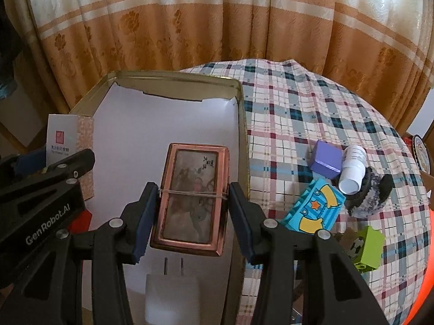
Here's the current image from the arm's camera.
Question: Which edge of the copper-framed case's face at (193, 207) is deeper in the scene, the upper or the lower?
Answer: Upper.

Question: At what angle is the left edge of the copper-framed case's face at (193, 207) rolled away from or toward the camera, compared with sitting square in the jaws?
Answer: 7 degrees away.

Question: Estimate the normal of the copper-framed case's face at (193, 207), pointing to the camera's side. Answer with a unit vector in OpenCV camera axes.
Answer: x=0.00, y=-0.44, z=-0.90

